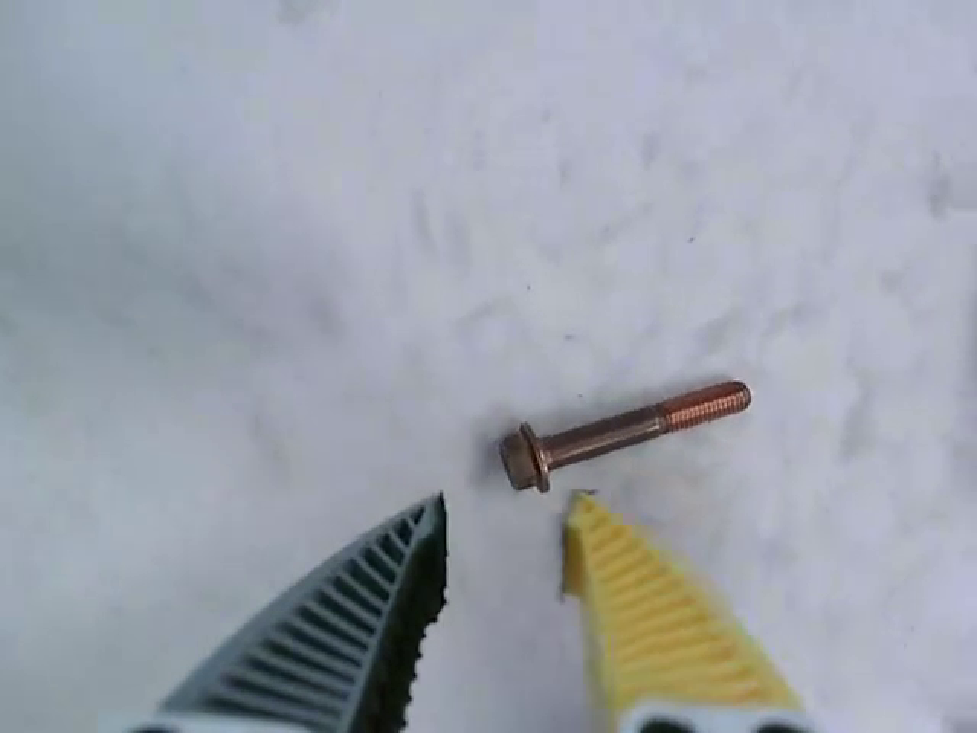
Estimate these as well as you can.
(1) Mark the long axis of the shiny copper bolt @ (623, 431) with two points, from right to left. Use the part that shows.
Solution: (749, 390) and (505, 469)
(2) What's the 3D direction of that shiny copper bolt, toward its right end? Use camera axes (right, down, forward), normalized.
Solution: x=0.95, y=-0.28, z=0.16
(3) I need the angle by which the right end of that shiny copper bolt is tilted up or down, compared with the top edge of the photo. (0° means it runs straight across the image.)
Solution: 18 deg up
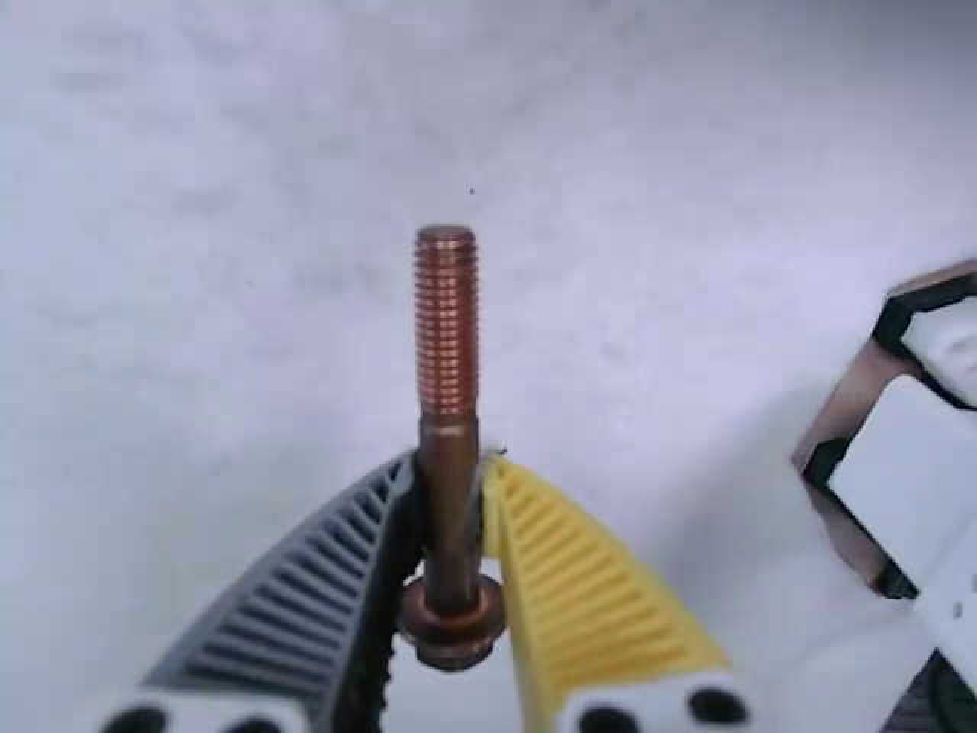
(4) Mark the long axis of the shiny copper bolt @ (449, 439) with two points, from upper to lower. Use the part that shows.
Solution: (446, 226) and (453, 669)
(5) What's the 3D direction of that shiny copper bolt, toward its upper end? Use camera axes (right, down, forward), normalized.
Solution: x=0.00, y=-0.97, z=-0.26
